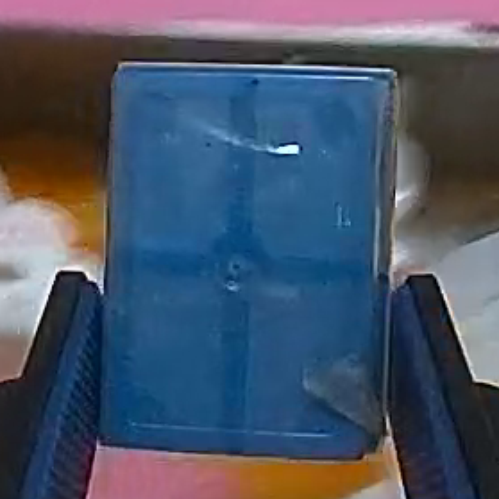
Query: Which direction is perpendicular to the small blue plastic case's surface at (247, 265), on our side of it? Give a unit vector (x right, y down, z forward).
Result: (-0.11, 0.05, -0.99)
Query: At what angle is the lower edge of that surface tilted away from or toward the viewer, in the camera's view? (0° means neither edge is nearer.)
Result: 4 degrees away.
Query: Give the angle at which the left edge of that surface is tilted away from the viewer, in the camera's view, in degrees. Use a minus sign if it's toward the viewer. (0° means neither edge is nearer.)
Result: 7
